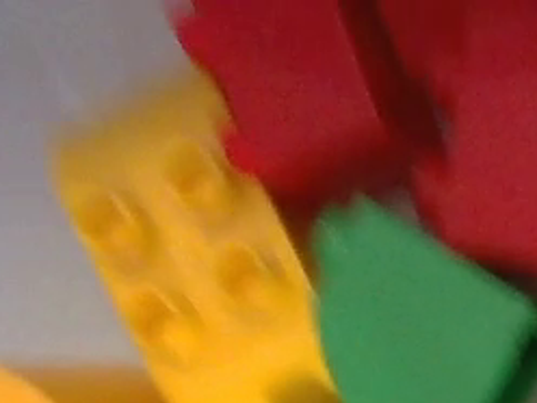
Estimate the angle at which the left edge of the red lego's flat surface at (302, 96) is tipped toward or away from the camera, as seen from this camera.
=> away by 28°
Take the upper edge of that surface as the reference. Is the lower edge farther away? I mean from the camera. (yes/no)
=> no
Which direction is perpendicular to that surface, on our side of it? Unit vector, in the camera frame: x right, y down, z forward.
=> [-0.50, -0.11, -0.86]
